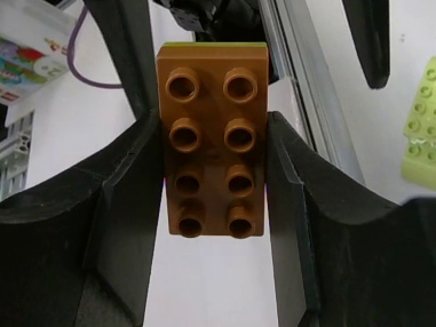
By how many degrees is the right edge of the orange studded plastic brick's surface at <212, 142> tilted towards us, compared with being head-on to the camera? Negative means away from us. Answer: 5
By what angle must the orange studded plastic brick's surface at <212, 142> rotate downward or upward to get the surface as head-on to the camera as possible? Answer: turn it up by 30°
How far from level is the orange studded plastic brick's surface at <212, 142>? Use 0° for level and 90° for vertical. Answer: 58°
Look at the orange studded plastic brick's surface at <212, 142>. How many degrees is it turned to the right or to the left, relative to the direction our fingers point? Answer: left by 2°
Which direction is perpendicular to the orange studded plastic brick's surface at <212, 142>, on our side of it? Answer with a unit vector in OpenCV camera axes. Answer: [-0.07, 0.54, -0.84]
